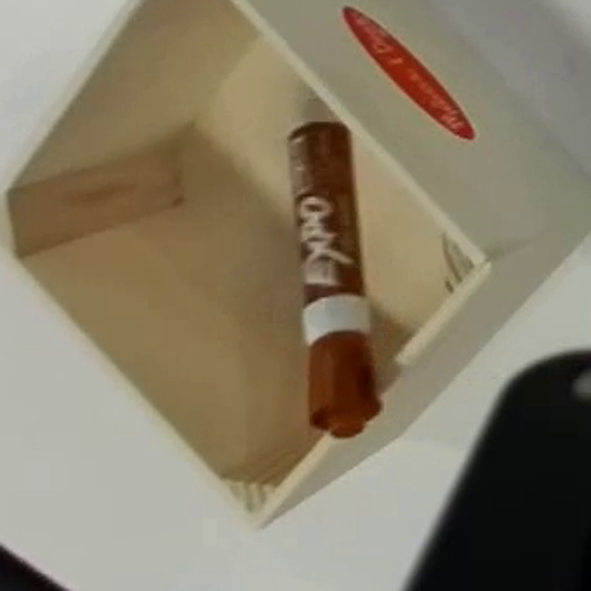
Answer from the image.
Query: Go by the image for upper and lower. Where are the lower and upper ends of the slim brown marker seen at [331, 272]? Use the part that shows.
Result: [345, 437] and [317, 110]
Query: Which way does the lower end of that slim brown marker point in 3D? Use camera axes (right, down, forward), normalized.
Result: (0.08, 0.82, -0.56)
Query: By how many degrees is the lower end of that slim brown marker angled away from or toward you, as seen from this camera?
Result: 35° toward.
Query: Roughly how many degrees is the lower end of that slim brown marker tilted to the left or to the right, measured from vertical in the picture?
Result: 5° right.
